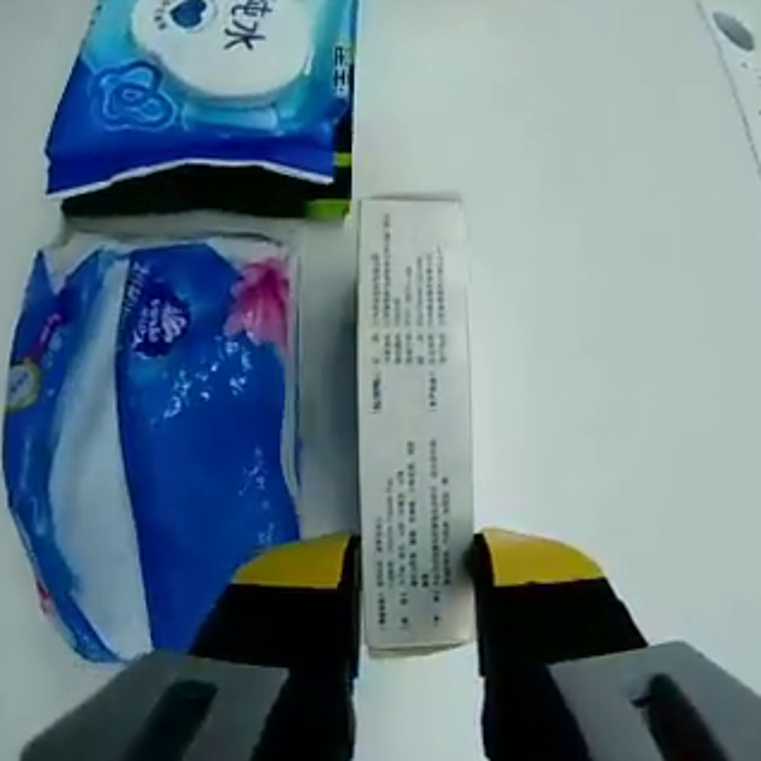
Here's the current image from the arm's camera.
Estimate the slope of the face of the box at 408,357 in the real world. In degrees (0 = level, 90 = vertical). 5 degrees
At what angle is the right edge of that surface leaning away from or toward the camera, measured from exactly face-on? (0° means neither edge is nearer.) 5 degrees away
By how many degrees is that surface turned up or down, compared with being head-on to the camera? 7 degrees up
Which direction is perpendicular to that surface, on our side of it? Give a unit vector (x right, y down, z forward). [0.04, -0.08, -1.00]
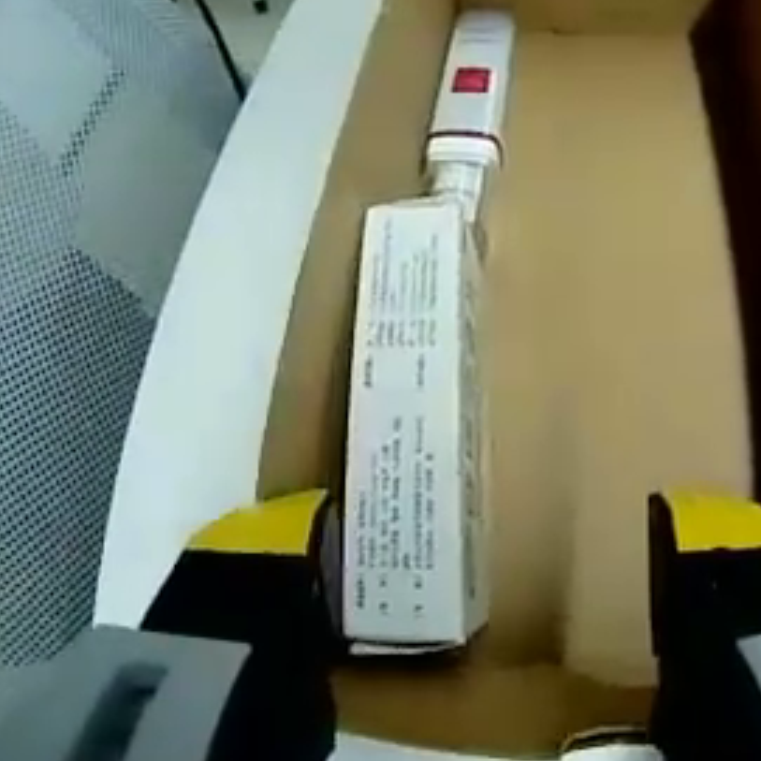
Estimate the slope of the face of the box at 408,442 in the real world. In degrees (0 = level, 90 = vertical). 2 degrees
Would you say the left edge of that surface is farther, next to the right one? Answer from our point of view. yes
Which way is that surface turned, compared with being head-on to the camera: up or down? up
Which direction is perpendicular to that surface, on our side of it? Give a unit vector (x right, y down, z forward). [-0.23, -0.31, -0.92]
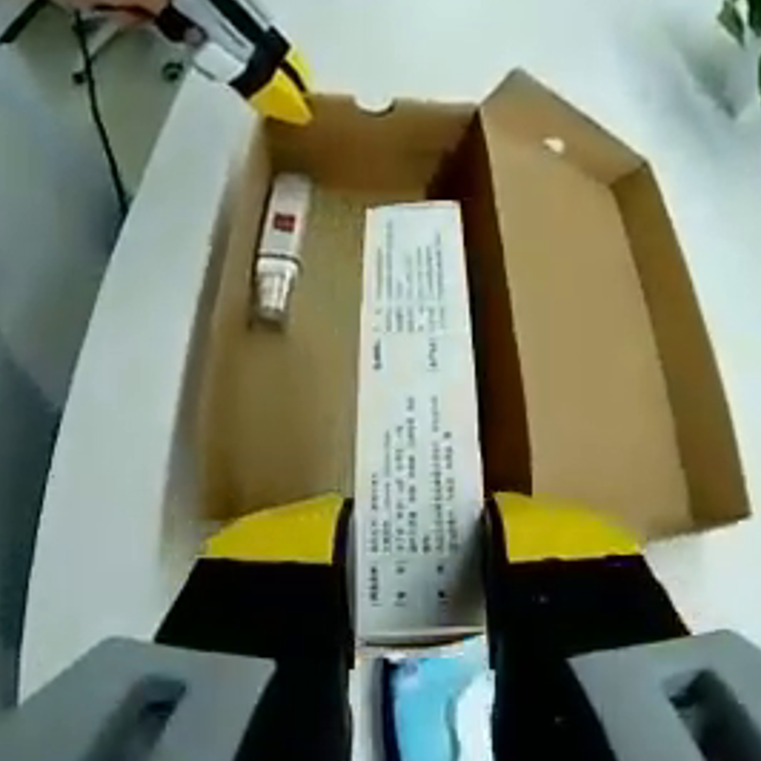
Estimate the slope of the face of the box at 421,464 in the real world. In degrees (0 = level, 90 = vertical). 11 degrees
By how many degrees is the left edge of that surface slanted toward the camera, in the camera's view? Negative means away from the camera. -4
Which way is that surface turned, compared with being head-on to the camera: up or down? up
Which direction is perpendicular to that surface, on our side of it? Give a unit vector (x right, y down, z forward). [-0.12, -0.45, -0.89]
